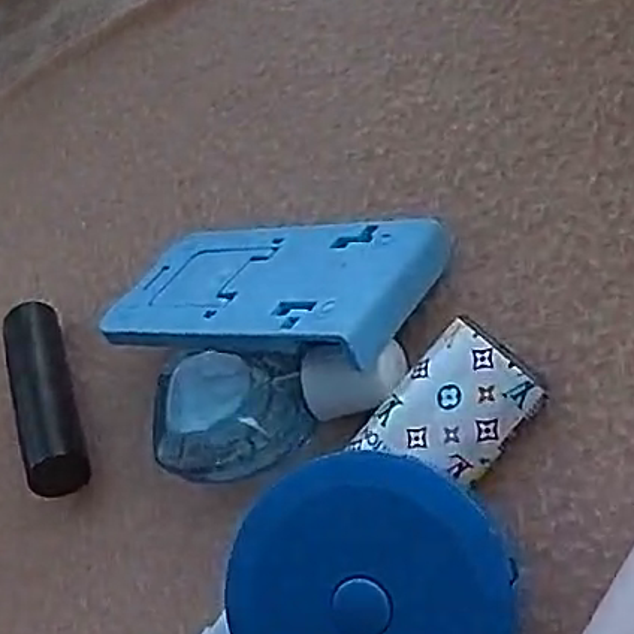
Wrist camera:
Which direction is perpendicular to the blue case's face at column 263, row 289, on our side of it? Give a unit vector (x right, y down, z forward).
(-0.40, -0.78, -0.48)

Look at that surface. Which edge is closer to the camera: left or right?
Right.

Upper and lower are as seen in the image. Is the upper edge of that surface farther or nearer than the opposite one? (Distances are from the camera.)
Farther.

